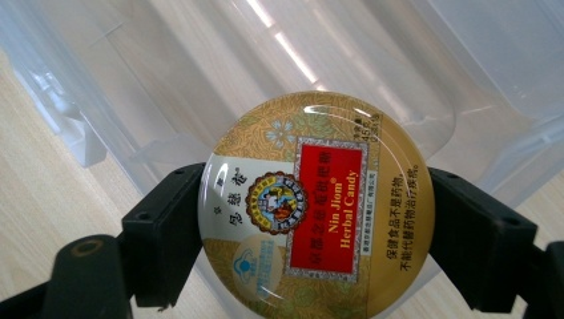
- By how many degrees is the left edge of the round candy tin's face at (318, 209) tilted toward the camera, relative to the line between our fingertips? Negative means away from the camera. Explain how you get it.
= Normal (right, down, forward): [-0.04, -0.04, -1.00]
Line between the fingertips: [1.00, 0.01, 0.01]
Result: -3
